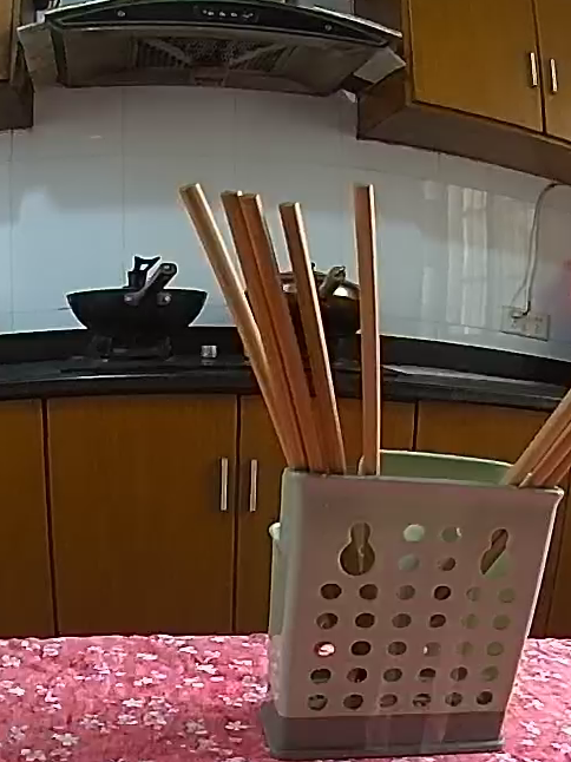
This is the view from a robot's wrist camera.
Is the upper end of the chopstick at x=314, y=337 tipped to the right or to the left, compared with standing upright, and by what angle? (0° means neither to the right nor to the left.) 11° to the left
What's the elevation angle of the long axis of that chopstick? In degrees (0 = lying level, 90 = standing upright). 63°
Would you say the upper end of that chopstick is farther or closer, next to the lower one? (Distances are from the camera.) closer
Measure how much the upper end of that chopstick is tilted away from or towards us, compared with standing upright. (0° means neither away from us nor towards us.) 25° towards us
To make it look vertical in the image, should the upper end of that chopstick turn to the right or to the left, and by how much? turn it 9° to the right
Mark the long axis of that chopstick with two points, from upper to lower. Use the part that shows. x=289, y=202 and x=334, y=474
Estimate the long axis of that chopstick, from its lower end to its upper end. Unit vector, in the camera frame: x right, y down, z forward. (-0.15, -0.88, -0.45)
